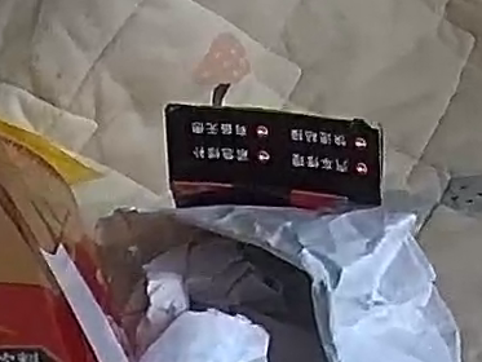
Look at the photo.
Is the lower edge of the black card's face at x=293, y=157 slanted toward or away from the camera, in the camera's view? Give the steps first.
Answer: Normal (right, down, forward): x=0.00, y=-0.32, z=-0.95
Result: Toward.
